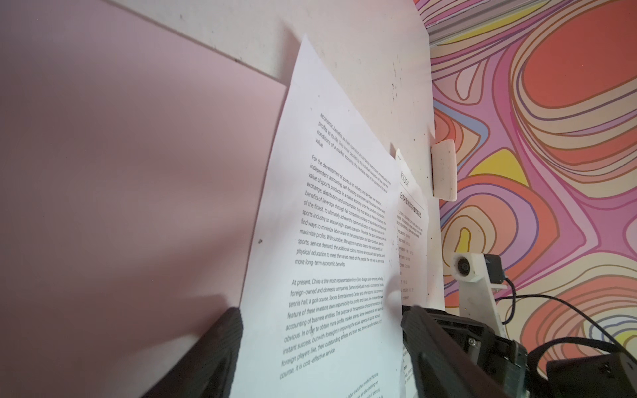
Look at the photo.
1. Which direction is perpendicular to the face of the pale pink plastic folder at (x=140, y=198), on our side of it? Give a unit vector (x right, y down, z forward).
[0.80, -0.02, -0.60]
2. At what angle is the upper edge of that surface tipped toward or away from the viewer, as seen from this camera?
1° away from the viewer
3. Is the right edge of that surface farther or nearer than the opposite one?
Farther
